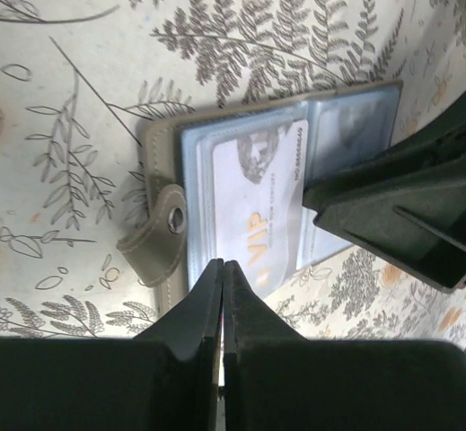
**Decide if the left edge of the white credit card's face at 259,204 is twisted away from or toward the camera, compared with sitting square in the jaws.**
toward

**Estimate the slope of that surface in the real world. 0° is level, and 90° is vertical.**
2°

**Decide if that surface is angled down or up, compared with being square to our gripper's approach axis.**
up

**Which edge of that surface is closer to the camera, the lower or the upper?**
upper

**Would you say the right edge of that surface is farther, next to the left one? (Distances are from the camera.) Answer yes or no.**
yes

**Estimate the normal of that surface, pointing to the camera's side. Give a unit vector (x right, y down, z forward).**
(0.63, 0.37, -0.68)

